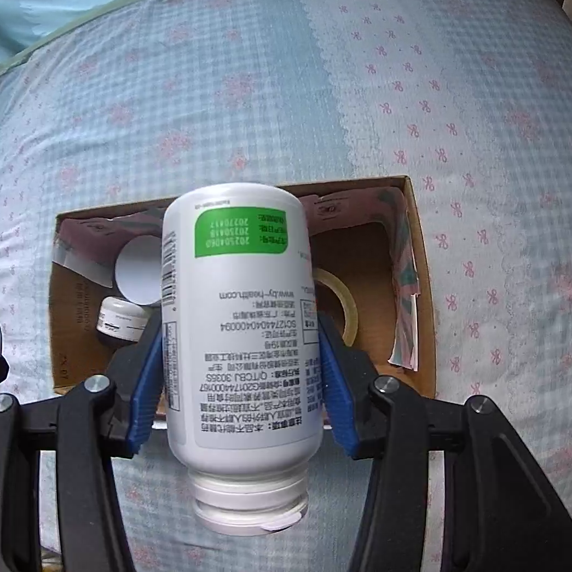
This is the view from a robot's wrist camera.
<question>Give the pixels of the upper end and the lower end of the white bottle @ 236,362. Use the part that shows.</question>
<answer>228,183 and 247,536</answer>
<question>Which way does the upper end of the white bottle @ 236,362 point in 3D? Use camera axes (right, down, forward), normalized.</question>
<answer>x=-0.08, y=-0.99, z=0.12</answer>
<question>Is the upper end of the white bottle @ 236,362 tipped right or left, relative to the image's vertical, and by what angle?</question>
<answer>3° left</answer>
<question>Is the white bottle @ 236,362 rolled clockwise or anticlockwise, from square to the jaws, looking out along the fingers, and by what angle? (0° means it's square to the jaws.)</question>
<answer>4° anticlockwise</answer>
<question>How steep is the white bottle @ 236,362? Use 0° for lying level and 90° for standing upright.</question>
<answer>2°</answer>
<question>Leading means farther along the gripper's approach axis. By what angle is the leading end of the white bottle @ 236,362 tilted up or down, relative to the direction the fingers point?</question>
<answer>59° up</answer>
